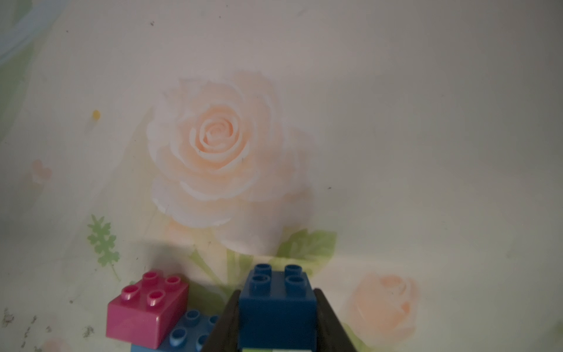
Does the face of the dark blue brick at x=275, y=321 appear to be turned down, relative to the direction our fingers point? No
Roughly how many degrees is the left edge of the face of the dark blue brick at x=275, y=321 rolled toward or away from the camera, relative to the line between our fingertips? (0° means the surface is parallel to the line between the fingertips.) Toward by 1°
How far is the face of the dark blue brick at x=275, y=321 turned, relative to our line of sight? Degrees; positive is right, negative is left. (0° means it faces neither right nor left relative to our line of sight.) 0
